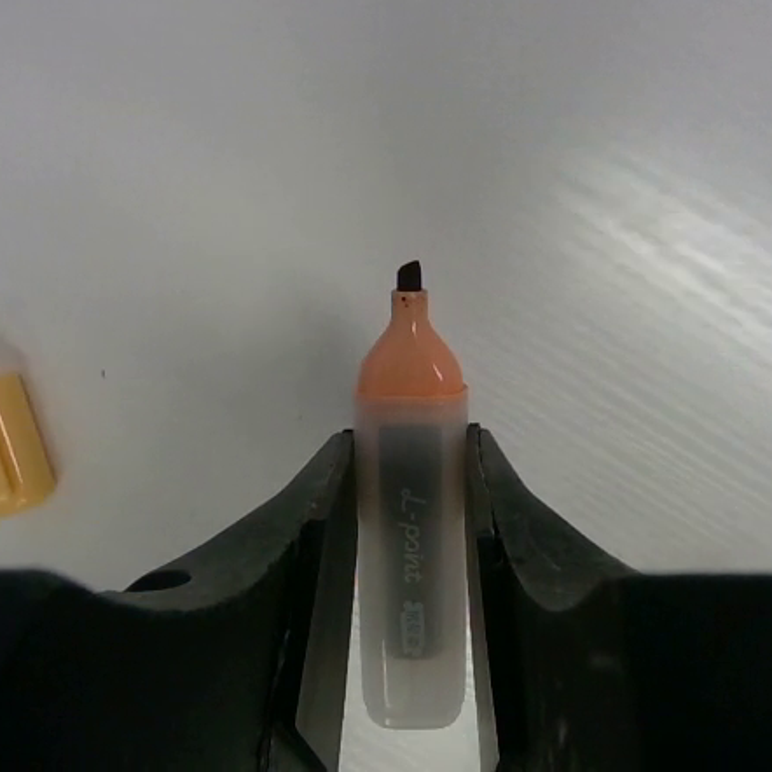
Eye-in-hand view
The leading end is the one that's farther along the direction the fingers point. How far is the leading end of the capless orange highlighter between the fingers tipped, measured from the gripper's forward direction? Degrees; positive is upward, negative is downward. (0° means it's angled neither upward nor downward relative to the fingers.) 47
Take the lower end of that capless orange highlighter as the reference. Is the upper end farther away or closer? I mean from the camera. closer
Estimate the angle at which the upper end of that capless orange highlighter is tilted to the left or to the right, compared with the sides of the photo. left by 1 degree
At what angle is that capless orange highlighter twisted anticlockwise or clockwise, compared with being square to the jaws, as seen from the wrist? 0 degrees
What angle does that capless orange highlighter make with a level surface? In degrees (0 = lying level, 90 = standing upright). 2 degrees
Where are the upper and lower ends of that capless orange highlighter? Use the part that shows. <407, 262> and <416, 728>
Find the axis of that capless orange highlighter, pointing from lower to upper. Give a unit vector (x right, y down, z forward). [-0.02, -0.99, -0.16]
